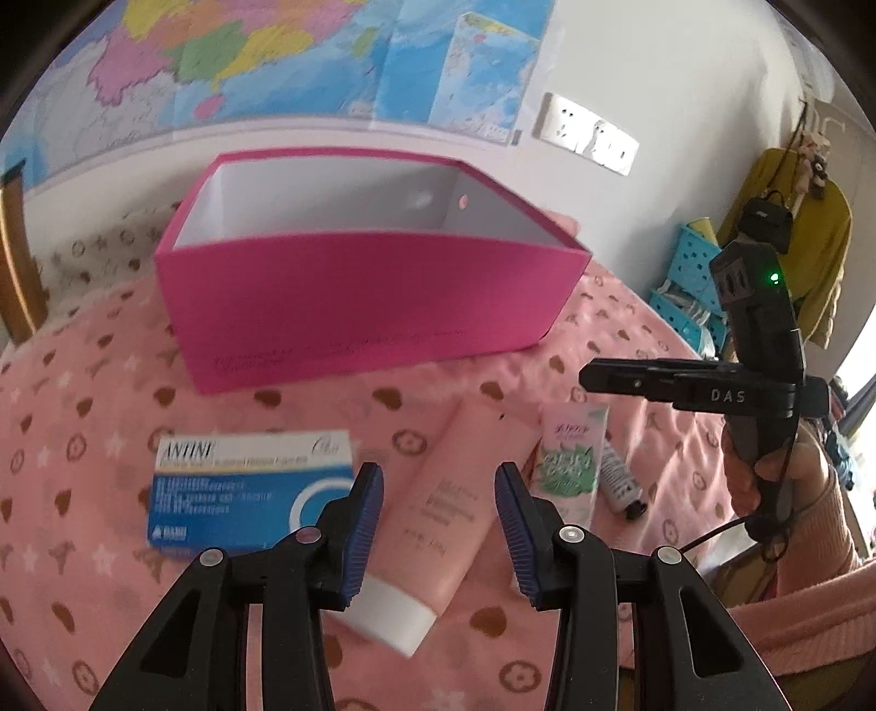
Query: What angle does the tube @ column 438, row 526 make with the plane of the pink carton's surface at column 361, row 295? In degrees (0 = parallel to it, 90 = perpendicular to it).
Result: 41 degrees
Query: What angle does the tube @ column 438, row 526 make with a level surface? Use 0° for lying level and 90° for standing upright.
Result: 9 degrees
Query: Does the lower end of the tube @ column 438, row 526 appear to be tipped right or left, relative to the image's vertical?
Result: left
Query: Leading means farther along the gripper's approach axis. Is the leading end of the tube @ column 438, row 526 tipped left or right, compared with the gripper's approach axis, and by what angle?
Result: right by 22 degrees
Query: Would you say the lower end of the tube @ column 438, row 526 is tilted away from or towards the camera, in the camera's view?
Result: towards the camera
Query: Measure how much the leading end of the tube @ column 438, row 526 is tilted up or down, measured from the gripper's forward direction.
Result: up by 17 degrees
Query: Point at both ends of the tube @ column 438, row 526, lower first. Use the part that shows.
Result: column 378, row 642 and column 494, row 404
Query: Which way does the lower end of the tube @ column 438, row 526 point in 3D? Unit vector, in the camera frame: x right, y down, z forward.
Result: (-0.37, 0.42, -0.83)
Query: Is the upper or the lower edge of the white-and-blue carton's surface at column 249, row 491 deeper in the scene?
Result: the upper edge
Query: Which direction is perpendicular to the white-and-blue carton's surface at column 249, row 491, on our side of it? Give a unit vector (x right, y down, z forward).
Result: (0.24, -0.73, -0.64)
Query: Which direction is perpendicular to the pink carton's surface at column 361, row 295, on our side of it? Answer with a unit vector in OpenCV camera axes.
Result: (0.38, 0.70, -0.60)
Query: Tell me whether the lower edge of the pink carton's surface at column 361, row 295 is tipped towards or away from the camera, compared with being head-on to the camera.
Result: away from the camera
